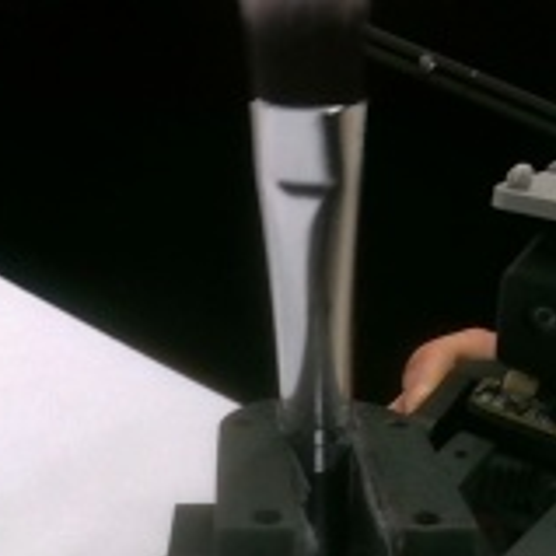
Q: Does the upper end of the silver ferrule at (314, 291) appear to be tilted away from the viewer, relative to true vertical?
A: nope
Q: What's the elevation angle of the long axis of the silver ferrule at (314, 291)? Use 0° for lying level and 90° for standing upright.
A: 56 degrees
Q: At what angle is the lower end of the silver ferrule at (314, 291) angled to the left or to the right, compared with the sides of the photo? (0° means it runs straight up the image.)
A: to the right by 1 degree
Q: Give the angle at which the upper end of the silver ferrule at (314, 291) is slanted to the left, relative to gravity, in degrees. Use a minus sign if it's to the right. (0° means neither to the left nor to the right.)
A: 24
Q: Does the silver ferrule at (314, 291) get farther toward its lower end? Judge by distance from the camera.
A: yep
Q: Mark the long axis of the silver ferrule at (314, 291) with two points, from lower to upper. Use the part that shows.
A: (318, 470) and (310, 99)
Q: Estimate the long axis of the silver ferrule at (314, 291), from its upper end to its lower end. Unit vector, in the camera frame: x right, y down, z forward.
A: x=0.05, y=0.85, z=0.53
